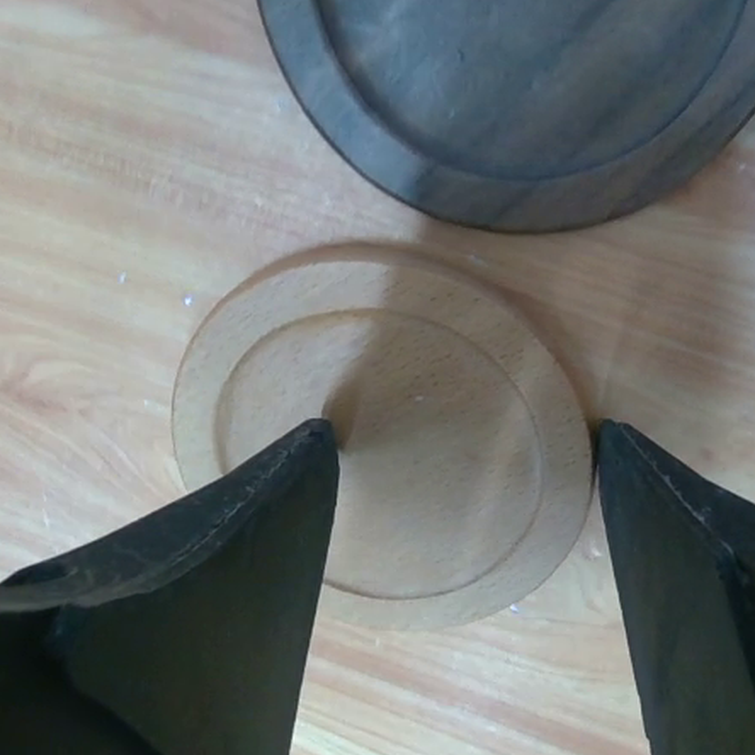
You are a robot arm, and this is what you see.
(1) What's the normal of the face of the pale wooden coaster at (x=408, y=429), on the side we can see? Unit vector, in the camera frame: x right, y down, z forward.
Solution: x=-0.25, y=0.41, z=-0.88
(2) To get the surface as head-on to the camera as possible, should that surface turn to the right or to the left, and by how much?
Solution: Turn it 14 deg to the right.
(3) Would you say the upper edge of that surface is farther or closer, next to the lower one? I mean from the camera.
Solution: Closer.
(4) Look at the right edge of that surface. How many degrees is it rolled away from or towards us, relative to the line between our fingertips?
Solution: 7 deg towards us.
